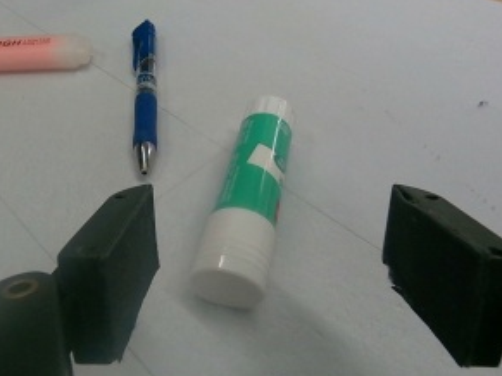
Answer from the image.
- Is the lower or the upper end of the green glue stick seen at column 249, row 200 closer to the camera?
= Lower
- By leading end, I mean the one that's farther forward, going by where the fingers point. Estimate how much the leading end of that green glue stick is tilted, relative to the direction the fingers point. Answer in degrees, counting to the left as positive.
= -14
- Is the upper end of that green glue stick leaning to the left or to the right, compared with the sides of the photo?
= Right
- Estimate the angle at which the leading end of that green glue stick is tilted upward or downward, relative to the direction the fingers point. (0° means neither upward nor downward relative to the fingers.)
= Up by 32 degrees
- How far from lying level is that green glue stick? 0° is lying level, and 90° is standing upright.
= 0 degrees
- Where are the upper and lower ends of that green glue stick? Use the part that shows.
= column 273, row 96 and column 224, row 305
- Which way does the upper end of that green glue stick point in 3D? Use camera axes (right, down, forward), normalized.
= (0.18, -0.74, 0.65)
